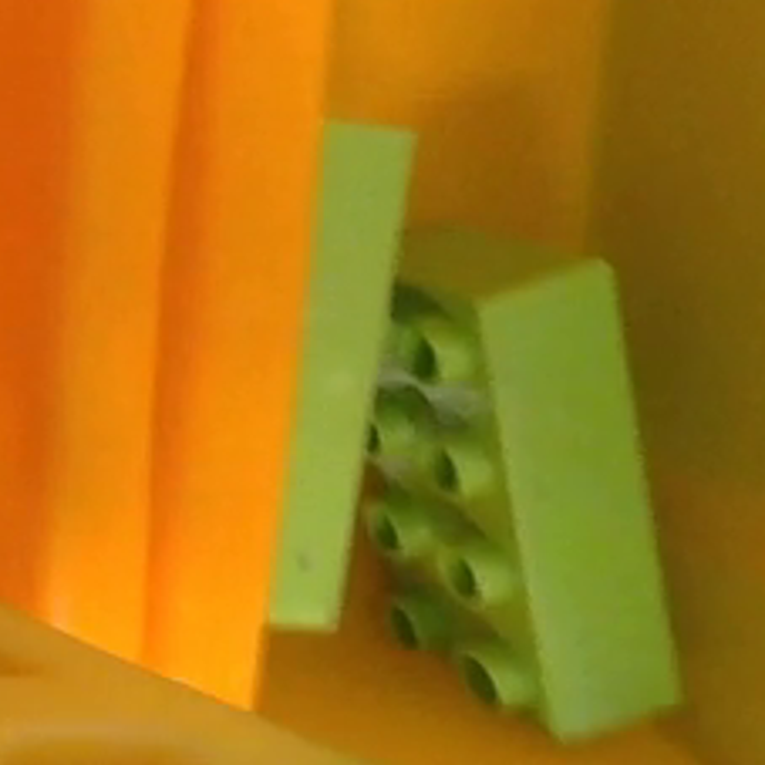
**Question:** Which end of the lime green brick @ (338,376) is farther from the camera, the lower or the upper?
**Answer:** The lower end

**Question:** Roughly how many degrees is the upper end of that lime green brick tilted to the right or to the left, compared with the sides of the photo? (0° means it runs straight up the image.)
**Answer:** To the right by 8 deg

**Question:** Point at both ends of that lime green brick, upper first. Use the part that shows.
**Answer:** (373,126) and (300,631)

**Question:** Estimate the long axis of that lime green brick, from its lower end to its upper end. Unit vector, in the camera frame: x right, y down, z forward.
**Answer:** (0.16, -0.97, -0.16)

